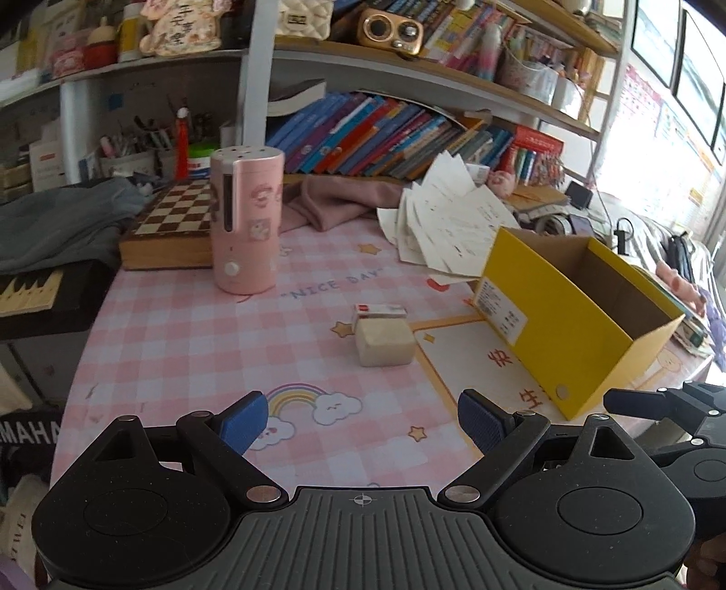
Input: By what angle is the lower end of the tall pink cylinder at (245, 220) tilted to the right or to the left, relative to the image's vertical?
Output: 2 degrees to the left.
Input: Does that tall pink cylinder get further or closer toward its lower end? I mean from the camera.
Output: Further.
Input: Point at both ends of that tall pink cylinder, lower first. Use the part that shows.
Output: (244, 295) and (249, 145)
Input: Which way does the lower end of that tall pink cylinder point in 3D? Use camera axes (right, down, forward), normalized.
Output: x=-0.18, y=0.82, z=0.54
